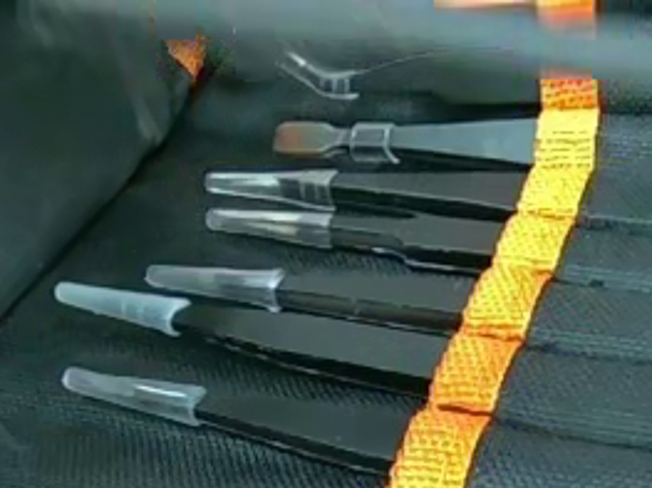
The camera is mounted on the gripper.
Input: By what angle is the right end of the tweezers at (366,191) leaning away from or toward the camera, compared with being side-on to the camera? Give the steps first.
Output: Ends: right (522,198); left (206,184)
Axis, left to right (right, down, forward): x=0.90, y=0.04, z=-0.43
Result: 24° toward the camera
